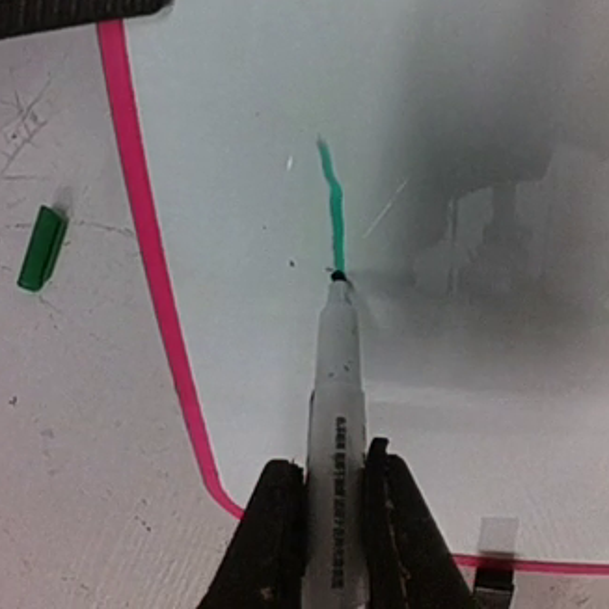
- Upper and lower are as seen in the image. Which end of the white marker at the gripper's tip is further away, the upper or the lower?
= Upper.
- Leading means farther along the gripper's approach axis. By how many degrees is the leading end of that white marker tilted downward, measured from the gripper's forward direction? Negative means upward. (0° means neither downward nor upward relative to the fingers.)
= 3
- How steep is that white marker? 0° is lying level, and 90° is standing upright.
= 37°.
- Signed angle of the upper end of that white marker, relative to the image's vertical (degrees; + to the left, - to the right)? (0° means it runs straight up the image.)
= -1
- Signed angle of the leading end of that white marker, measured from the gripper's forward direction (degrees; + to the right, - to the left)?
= 1
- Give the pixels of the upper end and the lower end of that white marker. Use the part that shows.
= (339, 272) and (332, 608)
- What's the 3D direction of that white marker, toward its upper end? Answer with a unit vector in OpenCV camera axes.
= [0.06, -0.59, 0.81]
